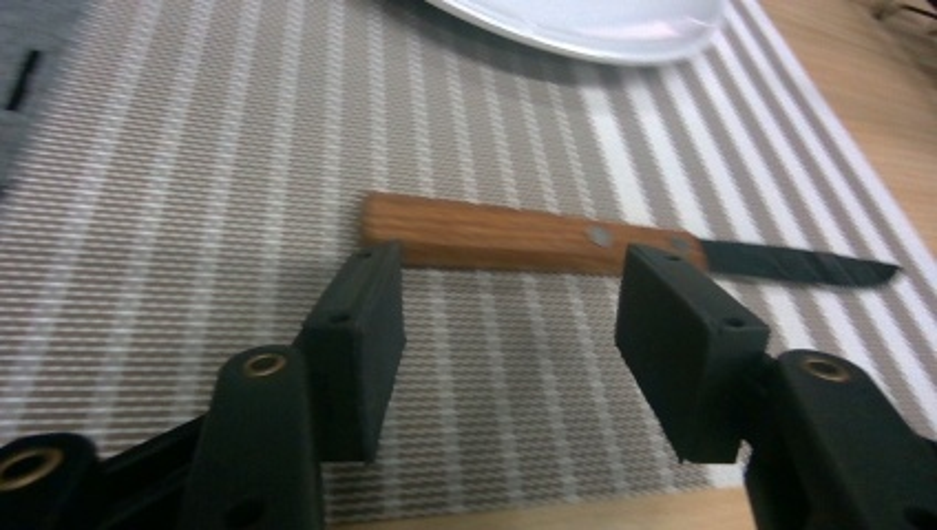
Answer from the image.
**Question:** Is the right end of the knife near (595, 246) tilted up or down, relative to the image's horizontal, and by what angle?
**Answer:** down by 5°

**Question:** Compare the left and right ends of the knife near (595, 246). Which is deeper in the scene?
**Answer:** right

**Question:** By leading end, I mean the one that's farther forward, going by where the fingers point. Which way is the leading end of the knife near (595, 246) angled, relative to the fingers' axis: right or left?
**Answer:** right

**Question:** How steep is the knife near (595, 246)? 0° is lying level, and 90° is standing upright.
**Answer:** 2°

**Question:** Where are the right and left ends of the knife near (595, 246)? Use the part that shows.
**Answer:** (897, 271) and (361, 226)

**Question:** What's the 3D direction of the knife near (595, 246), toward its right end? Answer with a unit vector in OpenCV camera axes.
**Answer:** x=0.93, y=0.06, z=0.36

